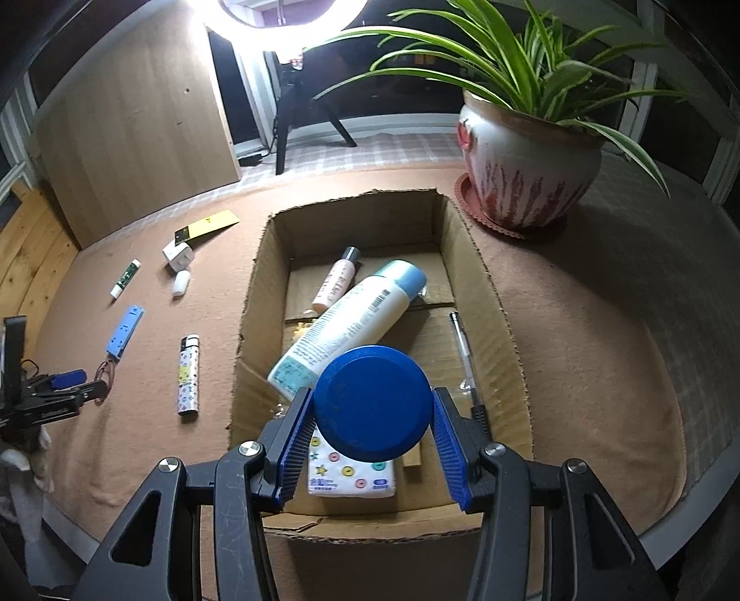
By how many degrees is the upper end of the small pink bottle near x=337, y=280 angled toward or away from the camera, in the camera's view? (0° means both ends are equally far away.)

Away from the camera by 33°.

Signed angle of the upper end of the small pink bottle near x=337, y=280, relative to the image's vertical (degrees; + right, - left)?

32

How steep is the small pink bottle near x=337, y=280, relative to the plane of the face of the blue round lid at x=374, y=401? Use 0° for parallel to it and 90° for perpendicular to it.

12°.

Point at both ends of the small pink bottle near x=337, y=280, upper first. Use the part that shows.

x=357, y=248 and x=317, y=313

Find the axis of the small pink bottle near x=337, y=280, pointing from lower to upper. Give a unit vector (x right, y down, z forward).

(0.39, -0.75, 0.53)

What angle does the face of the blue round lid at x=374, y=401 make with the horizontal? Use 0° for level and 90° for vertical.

13°.

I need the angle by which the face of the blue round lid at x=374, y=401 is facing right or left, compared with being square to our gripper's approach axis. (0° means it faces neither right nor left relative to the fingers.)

Left by 1°.

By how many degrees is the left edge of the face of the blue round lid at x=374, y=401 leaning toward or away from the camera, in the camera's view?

0°.

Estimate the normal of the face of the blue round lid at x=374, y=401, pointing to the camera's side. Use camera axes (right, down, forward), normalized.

(-0.02, -0.39, -0.92)

